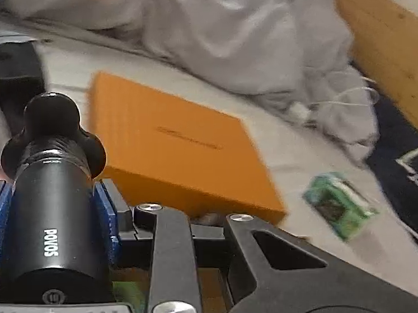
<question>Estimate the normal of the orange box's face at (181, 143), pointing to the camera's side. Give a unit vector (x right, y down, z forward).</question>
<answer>(0.48, -0.75, -0.46)</answer>
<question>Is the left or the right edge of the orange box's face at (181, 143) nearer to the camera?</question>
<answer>Left.</answer>
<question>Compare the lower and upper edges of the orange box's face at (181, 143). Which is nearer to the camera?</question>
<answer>Lower.</answer>
